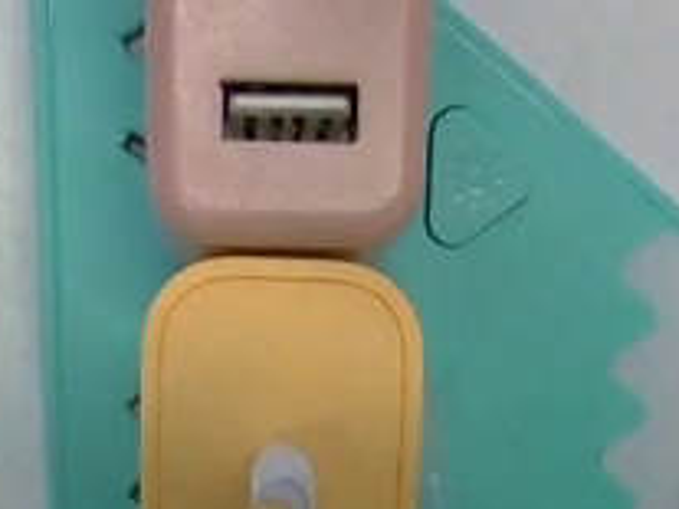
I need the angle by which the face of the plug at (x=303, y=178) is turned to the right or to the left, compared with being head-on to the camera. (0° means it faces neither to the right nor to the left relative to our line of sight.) 3° right.
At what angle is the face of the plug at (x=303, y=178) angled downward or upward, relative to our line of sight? 5° up.
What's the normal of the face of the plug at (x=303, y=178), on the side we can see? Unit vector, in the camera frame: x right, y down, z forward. (0.07, -0.03, -1.00)
